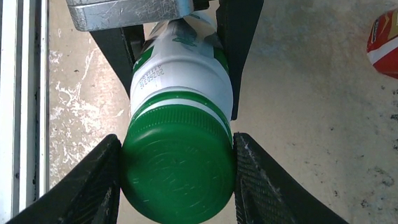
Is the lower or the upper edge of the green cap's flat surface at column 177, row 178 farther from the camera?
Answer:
lower
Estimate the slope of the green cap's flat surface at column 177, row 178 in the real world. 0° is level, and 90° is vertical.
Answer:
19°
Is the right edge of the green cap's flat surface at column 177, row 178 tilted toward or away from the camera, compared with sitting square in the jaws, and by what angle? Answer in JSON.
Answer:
{"direction": "toward", "degrees": 1}
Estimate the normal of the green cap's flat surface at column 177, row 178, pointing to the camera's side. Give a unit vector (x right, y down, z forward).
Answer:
[0.05, 0.38, -0.92]
